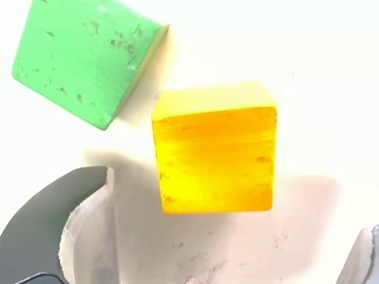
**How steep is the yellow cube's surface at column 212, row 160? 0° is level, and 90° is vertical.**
0 degrees.

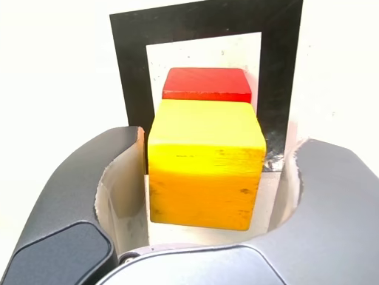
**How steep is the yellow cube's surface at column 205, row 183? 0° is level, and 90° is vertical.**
7 degrees.

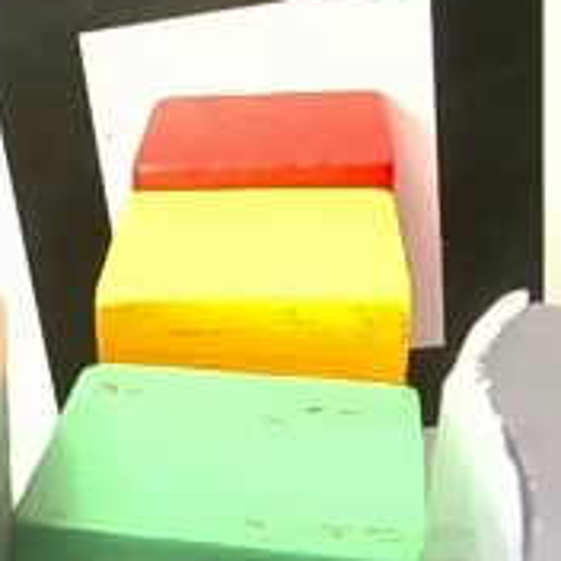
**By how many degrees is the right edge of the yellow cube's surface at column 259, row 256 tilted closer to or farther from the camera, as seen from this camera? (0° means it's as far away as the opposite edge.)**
2 degrees closer.

